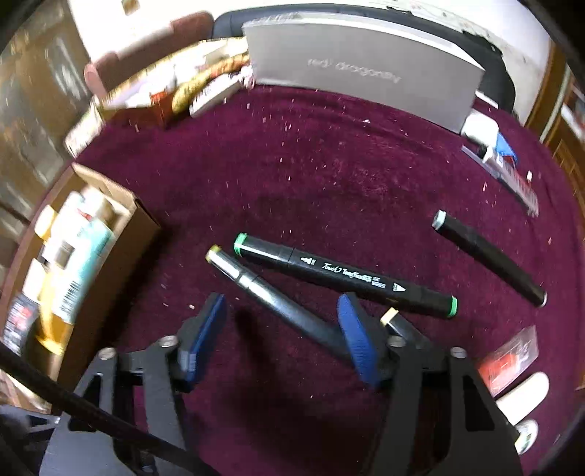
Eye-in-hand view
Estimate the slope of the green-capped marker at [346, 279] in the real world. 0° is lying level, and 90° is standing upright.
2 deg

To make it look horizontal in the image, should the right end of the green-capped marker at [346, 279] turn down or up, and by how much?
turn it up by 17 deg

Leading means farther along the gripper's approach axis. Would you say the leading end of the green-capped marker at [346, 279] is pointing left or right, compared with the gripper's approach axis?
left

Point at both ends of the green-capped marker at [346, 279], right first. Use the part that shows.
[457, 311] and [233, 243]

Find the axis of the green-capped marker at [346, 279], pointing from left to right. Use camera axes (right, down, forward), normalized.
[0.94, 0.28, -0.18]

